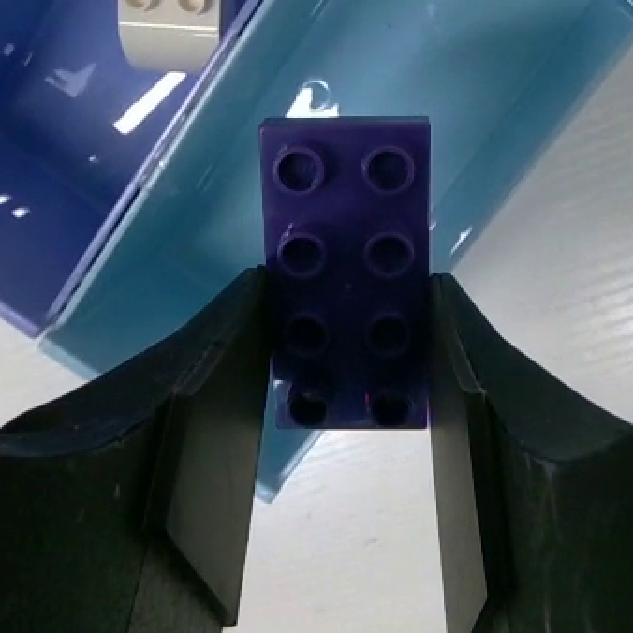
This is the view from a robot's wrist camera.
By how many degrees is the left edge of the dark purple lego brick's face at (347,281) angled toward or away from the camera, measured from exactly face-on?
2° away
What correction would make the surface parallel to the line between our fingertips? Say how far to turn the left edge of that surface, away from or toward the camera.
0°
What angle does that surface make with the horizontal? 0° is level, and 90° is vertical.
4°
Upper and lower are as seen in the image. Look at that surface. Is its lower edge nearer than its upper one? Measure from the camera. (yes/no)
no
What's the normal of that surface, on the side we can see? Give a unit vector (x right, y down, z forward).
[-0.08, 0.39, -0.92]
